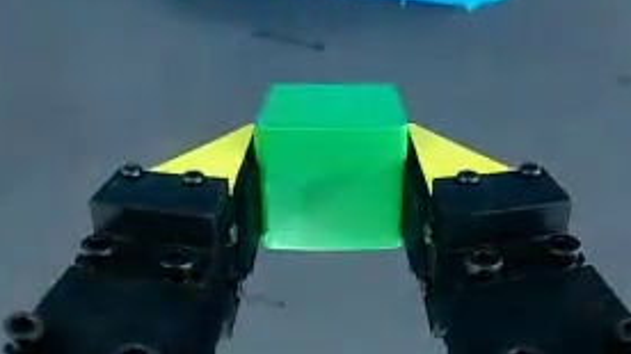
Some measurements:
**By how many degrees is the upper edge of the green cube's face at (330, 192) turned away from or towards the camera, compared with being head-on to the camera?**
28° towards

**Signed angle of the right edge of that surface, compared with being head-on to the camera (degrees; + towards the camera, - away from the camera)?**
0

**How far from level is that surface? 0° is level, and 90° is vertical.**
16°

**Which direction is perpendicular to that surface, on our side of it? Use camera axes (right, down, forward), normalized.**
(-0.02, 0.44, -0.90)

